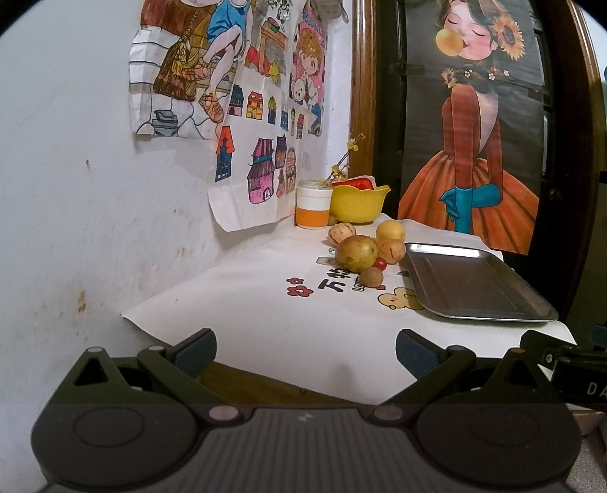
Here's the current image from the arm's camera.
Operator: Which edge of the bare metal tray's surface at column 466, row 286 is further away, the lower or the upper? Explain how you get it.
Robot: Normal (right, down, forward): (0.02, -0.96, -0.28)
Result: upper
